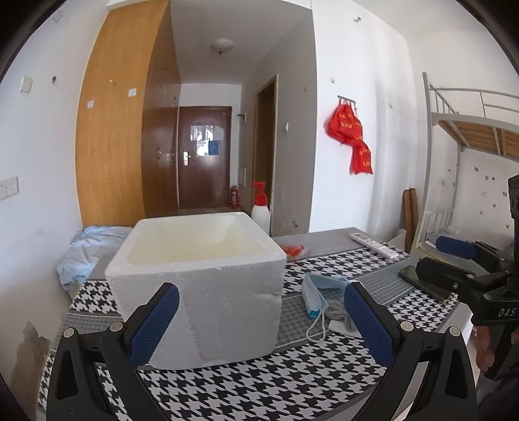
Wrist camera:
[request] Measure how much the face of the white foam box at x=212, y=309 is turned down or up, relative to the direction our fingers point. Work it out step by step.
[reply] Normal (right, down, forward): x=0.35, y=0.25, z=-0.90
Fingers: x=0.00, y=-0.19, z=0.98
Result: down by 4 deg
